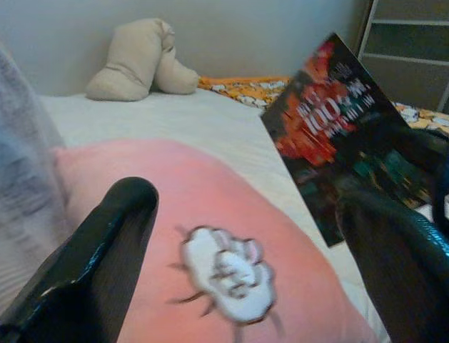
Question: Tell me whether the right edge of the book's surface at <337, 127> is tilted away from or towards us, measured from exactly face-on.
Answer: towards

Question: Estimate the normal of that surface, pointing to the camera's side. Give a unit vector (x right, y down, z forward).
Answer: (-0.79, 0.08, -0.61)

